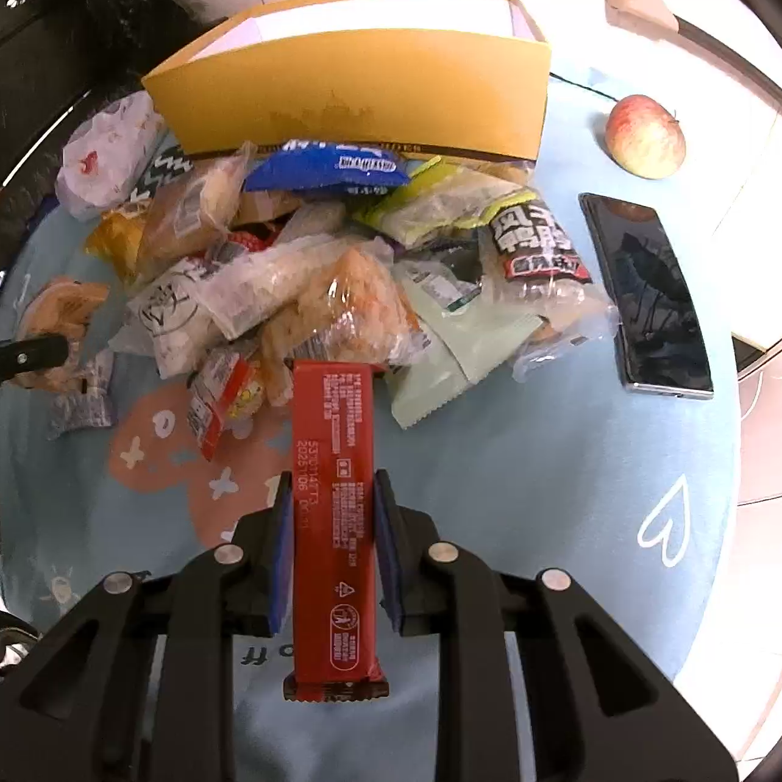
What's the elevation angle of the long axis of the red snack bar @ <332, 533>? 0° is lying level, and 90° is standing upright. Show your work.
Ends: lower <332, 703>; upper <333, 360>
Axis, upper to lower (right, down, forward): [0.04, 0.96, -0.28]
Up: [-0.07, -0.33, -0.94]
Result: 3 deg
